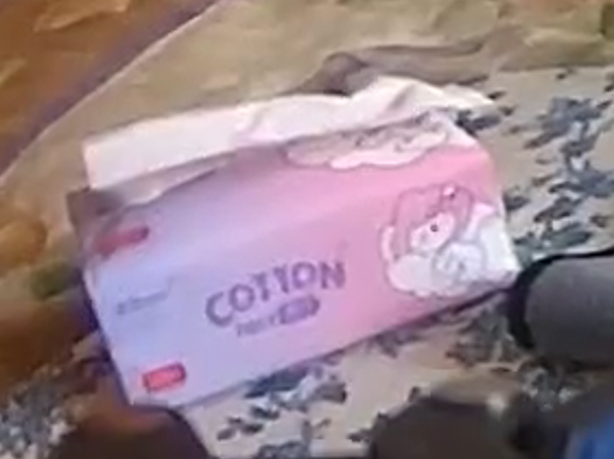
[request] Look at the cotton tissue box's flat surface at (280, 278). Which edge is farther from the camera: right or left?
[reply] right
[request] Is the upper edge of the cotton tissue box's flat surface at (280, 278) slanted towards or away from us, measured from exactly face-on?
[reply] towards
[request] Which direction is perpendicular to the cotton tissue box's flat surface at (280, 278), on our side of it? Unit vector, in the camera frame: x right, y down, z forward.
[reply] x=0.20, y=0.31, z=-0.93
